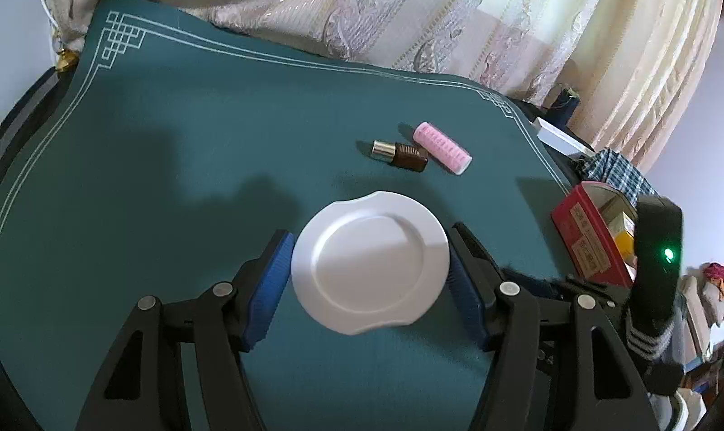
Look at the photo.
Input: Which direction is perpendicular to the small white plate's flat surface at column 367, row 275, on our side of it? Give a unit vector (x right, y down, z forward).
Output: (-0.18, -0.44, -0.88)
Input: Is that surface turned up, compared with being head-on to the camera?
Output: Yep
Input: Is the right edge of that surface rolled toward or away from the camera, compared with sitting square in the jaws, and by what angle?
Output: 10° toward the camera
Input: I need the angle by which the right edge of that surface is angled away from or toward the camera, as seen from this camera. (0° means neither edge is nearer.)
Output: 9° toward the camera
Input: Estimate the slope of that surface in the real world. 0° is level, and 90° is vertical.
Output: 26°
